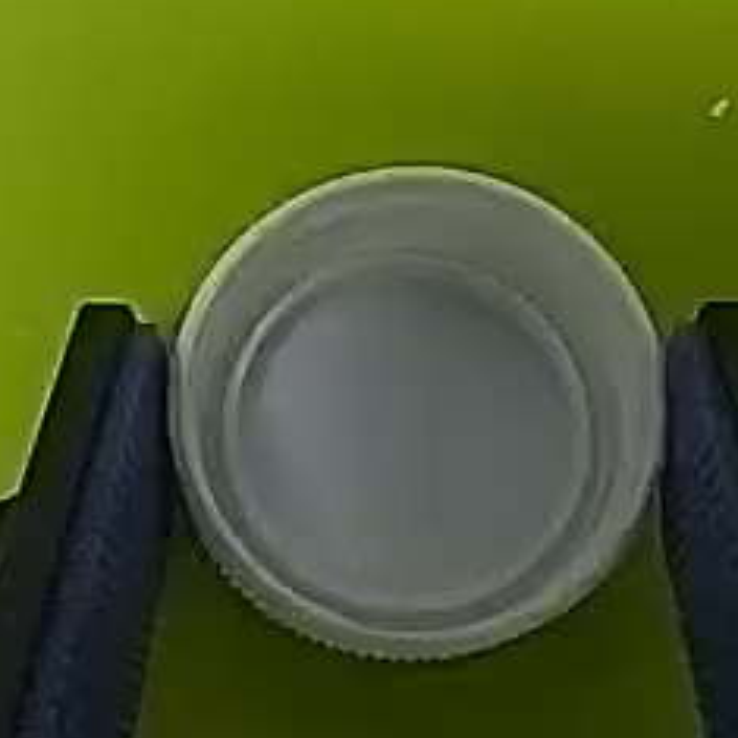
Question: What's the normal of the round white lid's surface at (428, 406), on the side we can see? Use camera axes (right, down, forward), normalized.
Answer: [0.06, -0.15, -0.99]

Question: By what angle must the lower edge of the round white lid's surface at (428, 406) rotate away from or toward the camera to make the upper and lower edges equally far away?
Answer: turn it 7° away from the camera

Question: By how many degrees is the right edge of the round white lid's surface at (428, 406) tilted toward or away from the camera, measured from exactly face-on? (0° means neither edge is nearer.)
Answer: 5° away from the camera

